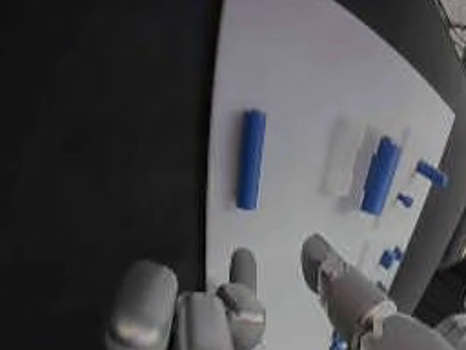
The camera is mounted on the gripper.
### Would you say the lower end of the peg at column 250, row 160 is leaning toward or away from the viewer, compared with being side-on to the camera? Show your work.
Ends: lower column 246, row 210; upper column 255, row 110
Axis, upper to lower (right, down, forward): x=-0.07, y=0.98, z=0.19
Result: away

